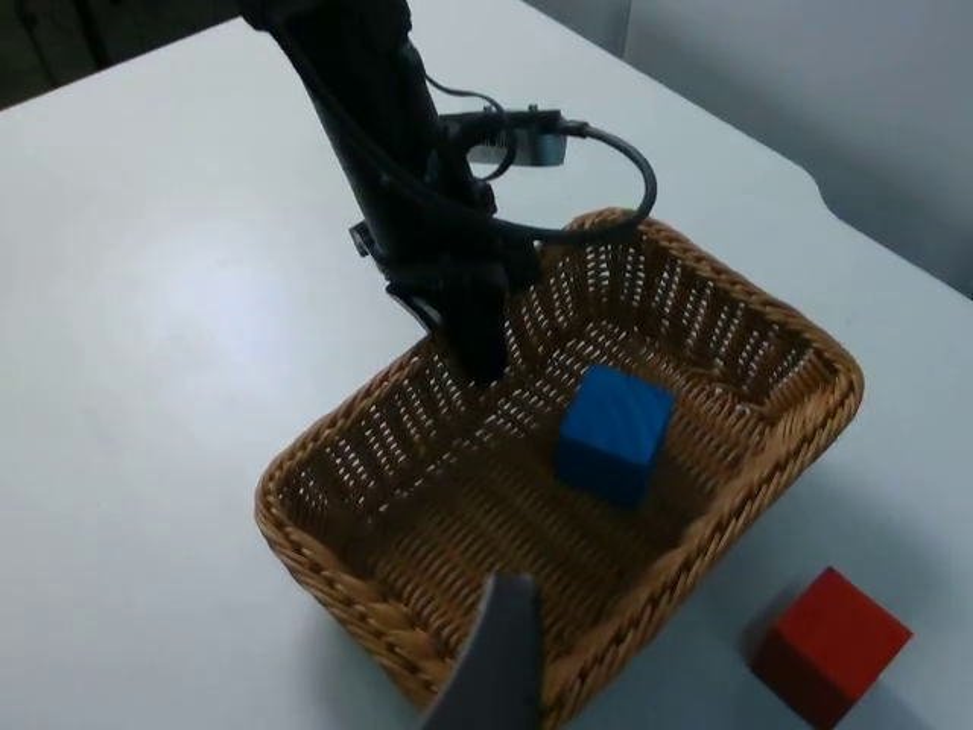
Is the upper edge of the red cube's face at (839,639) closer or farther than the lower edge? Farther
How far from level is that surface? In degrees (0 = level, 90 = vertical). 1 degree
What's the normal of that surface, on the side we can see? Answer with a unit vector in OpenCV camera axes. (0.04, -0.65, -0.76)
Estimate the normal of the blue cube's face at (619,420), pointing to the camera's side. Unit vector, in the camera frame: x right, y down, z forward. (0.03, -0.65, -0.76)
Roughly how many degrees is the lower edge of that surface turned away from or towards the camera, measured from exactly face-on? 38 degrees towards
